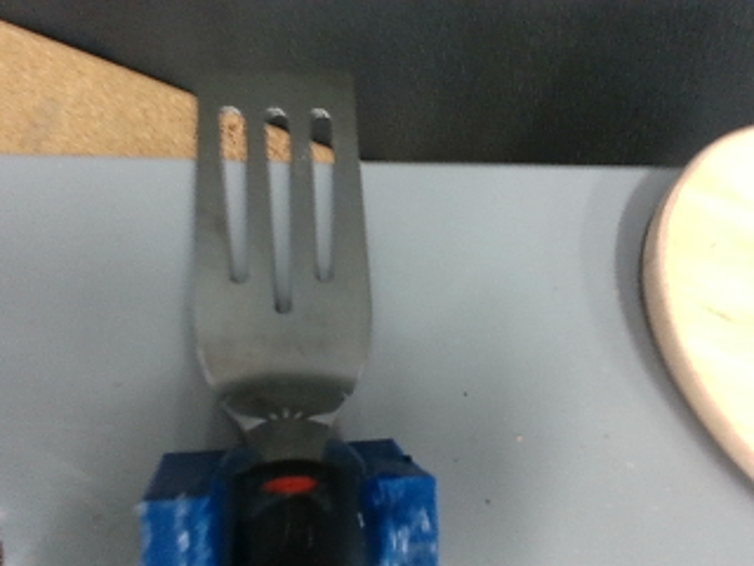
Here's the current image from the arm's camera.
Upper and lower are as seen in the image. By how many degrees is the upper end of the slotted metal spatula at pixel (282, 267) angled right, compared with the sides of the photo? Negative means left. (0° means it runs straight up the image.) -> -1
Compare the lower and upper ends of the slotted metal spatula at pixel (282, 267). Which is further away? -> The upper end.
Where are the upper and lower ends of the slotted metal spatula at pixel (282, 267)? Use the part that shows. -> (279, 74) and (284, 458)
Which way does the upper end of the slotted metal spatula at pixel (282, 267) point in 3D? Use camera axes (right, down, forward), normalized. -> (-0.06, -0.94, 0.34)
